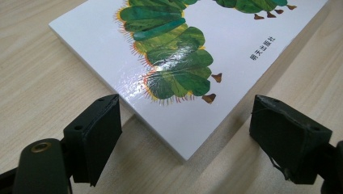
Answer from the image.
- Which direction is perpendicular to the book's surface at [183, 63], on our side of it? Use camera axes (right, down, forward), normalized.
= (0.03, -0.42, -0.91)
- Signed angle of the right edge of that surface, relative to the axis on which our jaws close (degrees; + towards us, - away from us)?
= -2
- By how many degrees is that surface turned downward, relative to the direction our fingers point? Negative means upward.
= -43
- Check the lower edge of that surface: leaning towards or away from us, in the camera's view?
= towards
